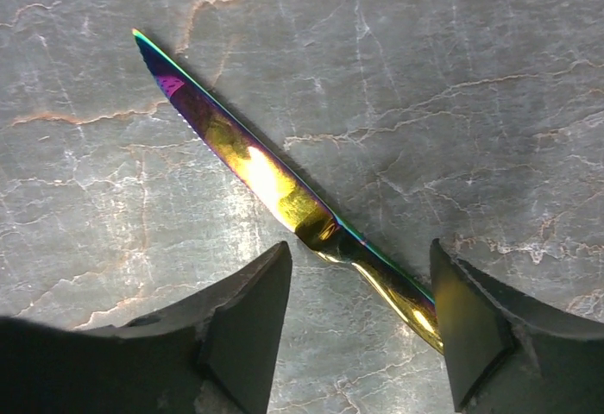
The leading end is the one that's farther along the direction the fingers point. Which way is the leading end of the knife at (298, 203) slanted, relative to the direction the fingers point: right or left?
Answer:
Left.
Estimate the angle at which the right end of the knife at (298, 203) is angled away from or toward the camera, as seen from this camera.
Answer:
Toward the camera by 4°.
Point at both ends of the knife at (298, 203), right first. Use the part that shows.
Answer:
(452, 340) and (119, 42)
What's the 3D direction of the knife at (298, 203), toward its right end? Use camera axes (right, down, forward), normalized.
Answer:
x=0.74, y=0.67, z=-0.04
